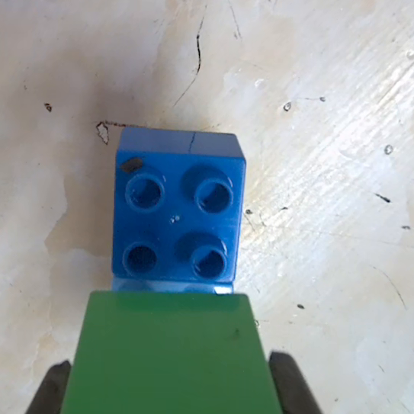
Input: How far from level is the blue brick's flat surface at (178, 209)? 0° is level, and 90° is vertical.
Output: 2°
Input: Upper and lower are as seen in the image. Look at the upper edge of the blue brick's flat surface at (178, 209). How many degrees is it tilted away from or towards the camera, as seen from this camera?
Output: 23° towards
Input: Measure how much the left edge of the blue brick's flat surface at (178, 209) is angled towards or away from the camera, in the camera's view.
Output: 1° towards
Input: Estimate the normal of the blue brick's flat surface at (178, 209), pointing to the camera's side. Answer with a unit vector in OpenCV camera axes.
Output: [0.07, 0.39, -0.92]
